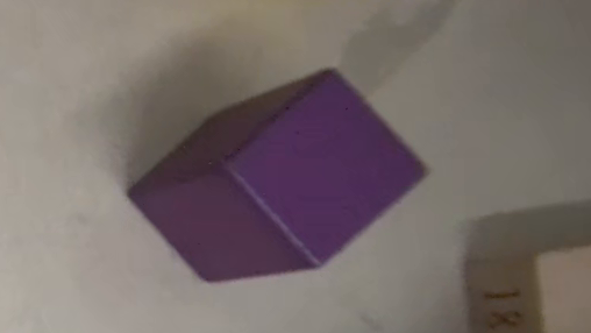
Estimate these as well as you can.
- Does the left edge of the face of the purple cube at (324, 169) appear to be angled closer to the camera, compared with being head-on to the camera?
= yes
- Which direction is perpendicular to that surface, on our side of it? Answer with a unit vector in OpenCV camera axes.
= (0.63, -0.17, -0.76)
